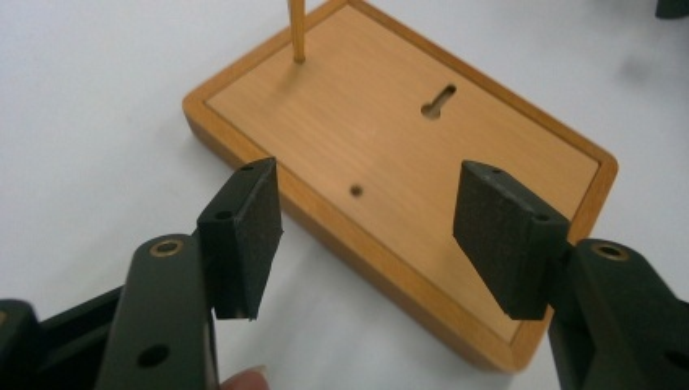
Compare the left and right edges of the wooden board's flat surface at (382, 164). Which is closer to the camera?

Left

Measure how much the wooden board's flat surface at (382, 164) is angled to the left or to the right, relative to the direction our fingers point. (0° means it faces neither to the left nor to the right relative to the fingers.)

Right by 9°

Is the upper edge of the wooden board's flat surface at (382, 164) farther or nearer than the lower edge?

Farther

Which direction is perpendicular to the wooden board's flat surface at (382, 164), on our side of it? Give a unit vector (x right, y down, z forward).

x=0.11, y=-0.44, z=-0.89

